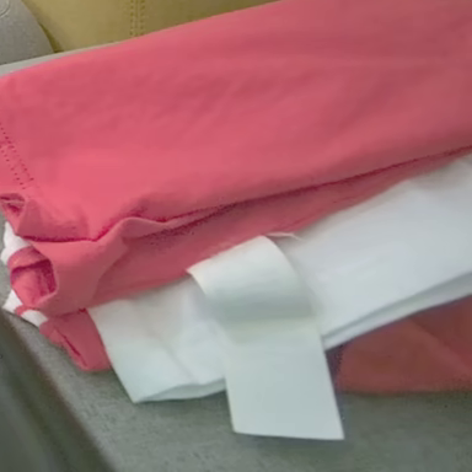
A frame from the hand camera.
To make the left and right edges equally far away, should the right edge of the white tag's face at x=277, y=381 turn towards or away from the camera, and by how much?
Turn it away from the camera by 1°
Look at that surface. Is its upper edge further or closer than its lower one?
Further
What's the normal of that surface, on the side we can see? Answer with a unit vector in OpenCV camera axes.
[-0.07, -0.36, -0.93]
